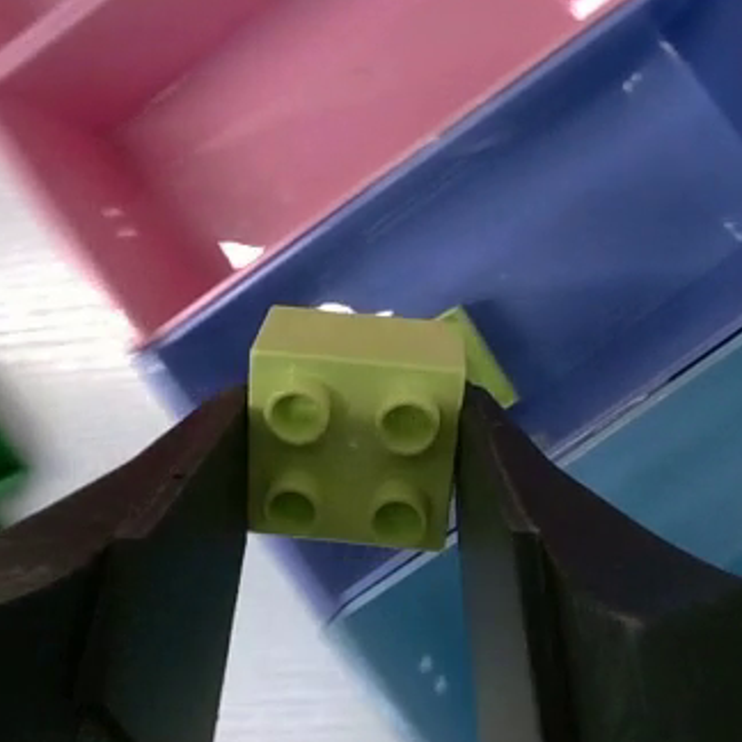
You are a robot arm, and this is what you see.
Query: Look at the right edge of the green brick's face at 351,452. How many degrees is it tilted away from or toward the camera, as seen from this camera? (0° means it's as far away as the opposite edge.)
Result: toward by 8 deg
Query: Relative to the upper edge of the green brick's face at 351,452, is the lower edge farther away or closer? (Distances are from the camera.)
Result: farther away
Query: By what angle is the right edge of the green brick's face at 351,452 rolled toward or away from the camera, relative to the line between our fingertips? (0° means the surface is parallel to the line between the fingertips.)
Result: toward by 4 deg
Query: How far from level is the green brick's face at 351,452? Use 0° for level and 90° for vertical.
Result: 16 deg
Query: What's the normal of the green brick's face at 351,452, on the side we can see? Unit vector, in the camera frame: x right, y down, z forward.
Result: x=-0.10, y=0.36, z=-0.93
